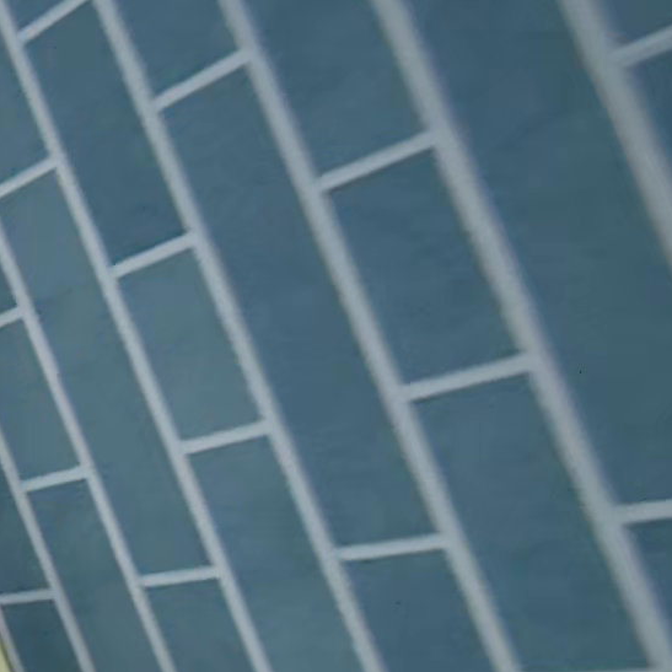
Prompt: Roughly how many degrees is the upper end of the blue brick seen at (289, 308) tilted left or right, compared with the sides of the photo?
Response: 21° left

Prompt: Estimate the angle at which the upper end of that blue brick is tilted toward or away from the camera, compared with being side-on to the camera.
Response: 7° toward

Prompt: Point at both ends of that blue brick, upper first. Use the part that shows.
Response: (205, 88) and (378, 540)

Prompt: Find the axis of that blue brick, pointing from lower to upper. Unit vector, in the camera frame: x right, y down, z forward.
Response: x=-0.32, y=-0.94, z=-0.15

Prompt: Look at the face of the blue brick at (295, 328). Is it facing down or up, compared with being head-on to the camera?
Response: down

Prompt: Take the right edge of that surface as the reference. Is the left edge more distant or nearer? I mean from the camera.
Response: more distant

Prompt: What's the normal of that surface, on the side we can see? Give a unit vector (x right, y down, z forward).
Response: x=-0.14, y=0.20, z=-0.97

